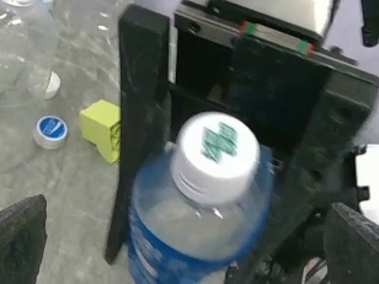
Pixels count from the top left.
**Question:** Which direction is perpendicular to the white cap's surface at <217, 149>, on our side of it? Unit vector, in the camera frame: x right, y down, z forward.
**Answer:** [0.14, -0.56, -0.81]

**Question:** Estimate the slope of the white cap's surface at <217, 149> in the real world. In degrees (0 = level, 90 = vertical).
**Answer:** 16°

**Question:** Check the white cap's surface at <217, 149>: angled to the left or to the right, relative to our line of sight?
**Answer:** right

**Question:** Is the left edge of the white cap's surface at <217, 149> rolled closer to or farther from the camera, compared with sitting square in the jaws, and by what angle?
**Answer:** closer by 9°

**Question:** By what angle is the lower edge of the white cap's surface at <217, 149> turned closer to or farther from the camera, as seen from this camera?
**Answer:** closer by 34°

